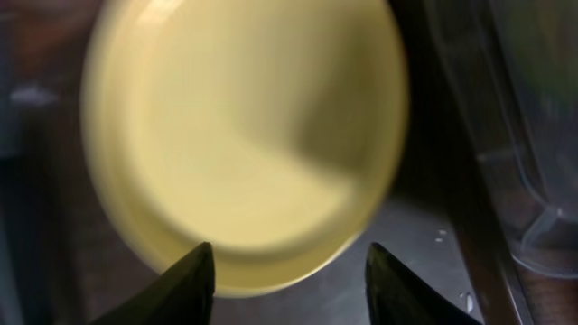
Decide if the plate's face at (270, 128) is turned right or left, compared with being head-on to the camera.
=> Left
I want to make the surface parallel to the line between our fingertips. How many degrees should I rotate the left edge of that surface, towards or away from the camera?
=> Turn it 25° towards the camera
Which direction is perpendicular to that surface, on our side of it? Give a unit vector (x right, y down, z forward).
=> x=-0.42, y=0.05, z=-0.91
